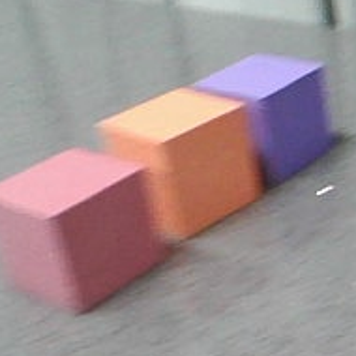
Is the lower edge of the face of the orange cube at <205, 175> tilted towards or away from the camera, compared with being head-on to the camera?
away from the camera
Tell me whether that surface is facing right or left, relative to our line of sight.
right
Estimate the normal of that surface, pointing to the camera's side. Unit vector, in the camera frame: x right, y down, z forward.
(0.59, 0.20, -0.78)
